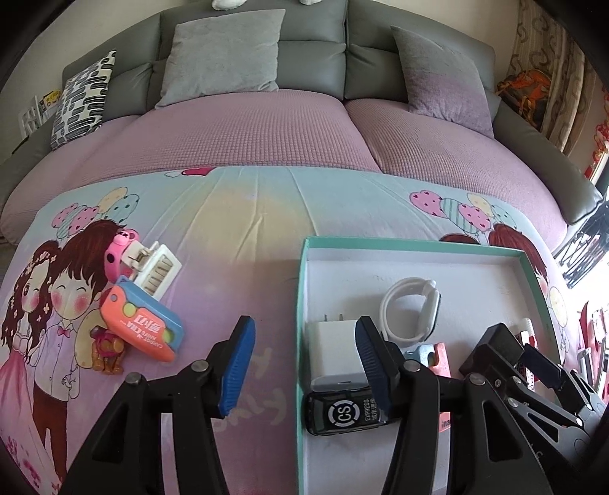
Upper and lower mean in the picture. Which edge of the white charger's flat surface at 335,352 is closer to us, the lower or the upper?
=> lower
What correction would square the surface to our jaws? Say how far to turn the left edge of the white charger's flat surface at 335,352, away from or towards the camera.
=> turn it 2 degrees away from the camera
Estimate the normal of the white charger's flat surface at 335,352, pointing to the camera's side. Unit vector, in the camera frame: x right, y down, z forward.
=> (0.06, -0.82, -0.58)
